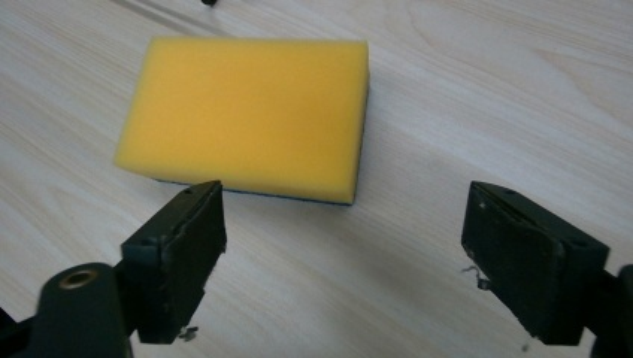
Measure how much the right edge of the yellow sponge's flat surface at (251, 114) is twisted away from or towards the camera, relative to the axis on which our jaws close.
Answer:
9° towards the camera.
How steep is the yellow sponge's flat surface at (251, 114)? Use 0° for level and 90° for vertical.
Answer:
1°.
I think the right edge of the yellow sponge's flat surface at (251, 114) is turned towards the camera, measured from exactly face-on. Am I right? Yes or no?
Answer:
Yes.
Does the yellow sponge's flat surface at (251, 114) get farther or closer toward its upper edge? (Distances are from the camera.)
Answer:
Farther.
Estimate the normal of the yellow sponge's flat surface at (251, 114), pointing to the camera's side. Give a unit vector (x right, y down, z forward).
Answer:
(-0.15, -0.22, -0.96)
